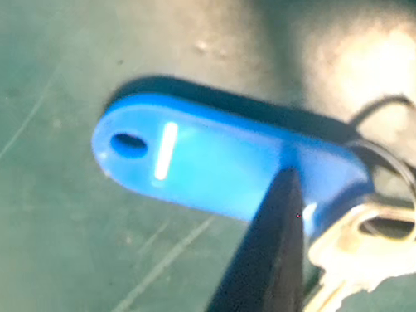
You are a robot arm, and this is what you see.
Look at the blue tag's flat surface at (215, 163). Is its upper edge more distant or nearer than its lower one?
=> nearer
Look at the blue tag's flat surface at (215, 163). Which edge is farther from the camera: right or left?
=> the left edge
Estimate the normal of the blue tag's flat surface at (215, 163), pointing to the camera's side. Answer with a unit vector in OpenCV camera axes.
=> x=-0.25, y=0.72, z=-0.65
